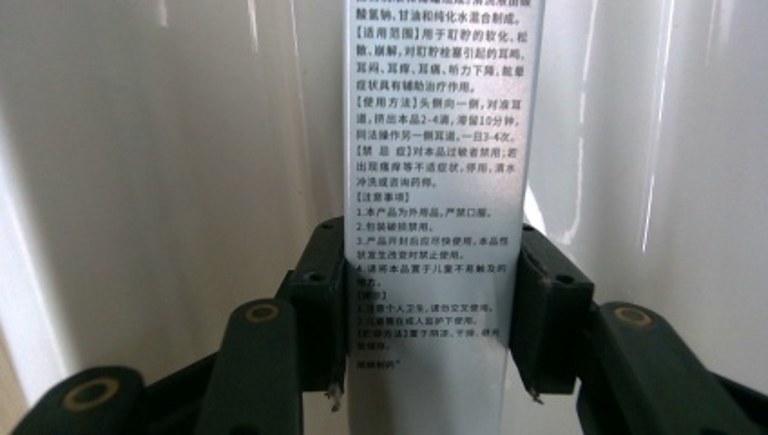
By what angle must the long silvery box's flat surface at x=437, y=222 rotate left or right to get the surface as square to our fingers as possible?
Turn it left by 2°.
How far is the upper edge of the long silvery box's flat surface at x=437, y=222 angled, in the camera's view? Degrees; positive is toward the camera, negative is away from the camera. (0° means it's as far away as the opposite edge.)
12
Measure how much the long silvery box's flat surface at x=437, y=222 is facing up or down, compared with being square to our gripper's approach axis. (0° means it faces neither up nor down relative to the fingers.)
Up by 6°.
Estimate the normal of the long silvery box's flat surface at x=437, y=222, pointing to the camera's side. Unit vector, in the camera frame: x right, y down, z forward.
x=0.05, y=0.20, z=-0.98
